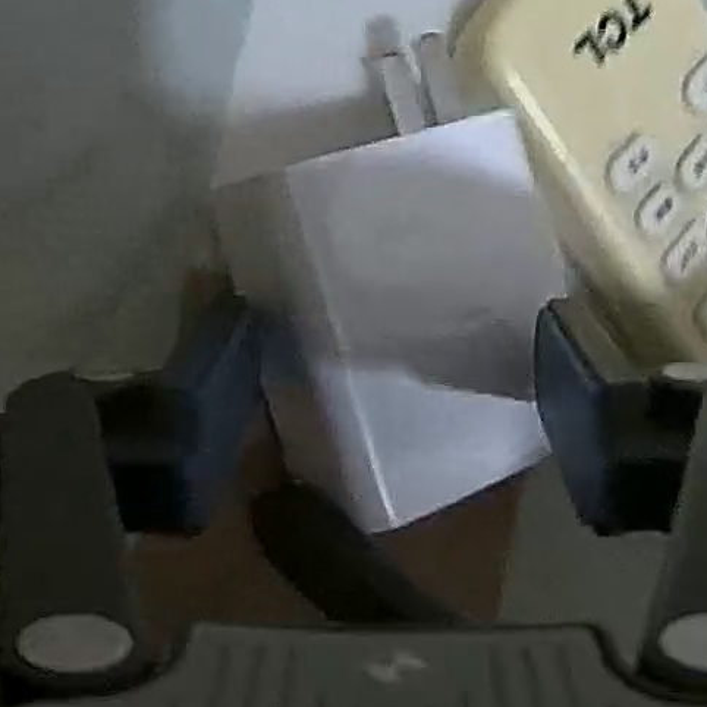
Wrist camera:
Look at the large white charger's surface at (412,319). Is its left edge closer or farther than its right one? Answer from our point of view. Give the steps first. Normal (right, down, forward): [0.40, 0.04, -0.92]
Result: Closer.
